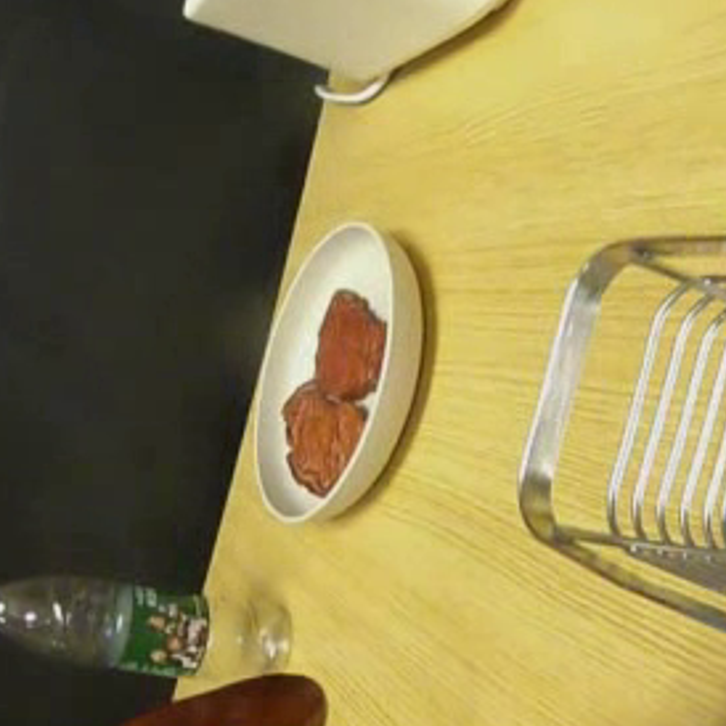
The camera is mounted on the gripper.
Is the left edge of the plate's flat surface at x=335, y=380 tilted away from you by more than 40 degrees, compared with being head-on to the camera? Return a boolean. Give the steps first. Normal (right, down, forward): x=-0.84, y=-0.22, z=-0.49
Result: True
